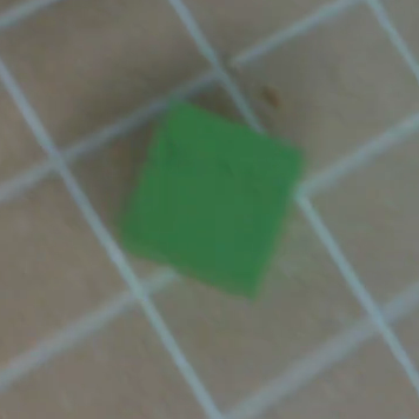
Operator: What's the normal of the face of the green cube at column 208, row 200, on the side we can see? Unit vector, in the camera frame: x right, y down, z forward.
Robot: x=-0.02, y=-0.20, z=-0.98
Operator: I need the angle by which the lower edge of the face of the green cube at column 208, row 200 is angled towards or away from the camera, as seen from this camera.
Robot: 12° towards the camera
